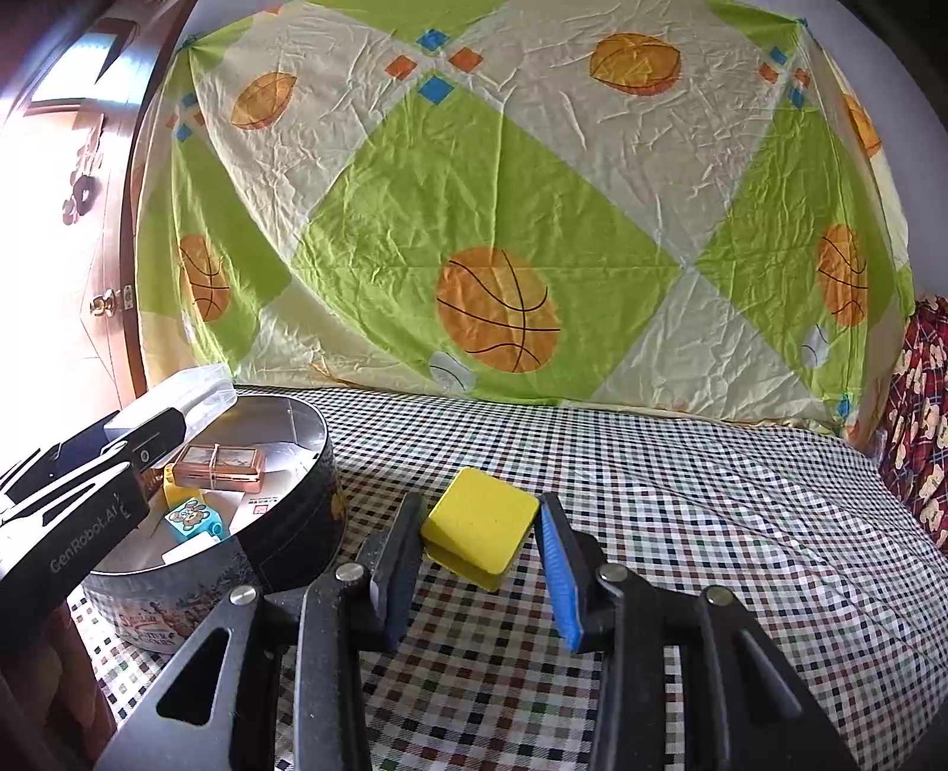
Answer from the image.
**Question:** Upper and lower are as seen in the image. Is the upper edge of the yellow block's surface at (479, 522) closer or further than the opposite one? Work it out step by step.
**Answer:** Normal (right, down, forward): [0.01, -0.65, -0.76]
Result: further

